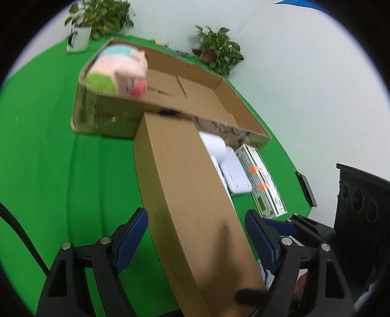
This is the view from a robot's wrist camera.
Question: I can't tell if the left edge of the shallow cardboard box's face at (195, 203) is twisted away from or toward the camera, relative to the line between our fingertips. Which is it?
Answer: Toward.

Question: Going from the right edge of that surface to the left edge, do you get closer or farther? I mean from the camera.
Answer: Closer.

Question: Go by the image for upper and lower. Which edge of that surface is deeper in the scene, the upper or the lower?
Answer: Upper.

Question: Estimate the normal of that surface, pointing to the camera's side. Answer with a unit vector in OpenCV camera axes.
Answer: [0.45, -0.62, -0.64]

